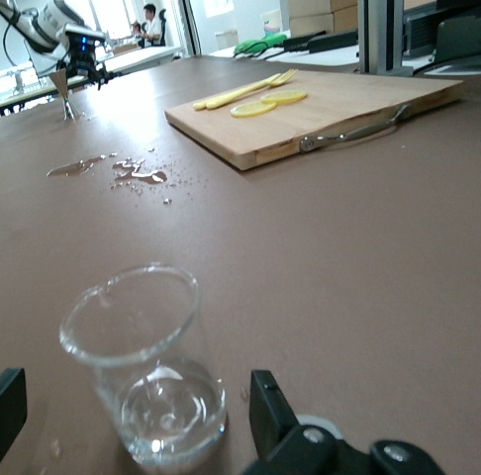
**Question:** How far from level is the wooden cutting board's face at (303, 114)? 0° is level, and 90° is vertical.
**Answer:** 0°

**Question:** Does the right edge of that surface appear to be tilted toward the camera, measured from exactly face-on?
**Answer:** yes

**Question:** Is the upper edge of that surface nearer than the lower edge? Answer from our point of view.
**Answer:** no

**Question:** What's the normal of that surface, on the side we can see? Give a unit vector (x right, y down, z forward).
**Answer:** (-0.16, -0.84, -0.51)

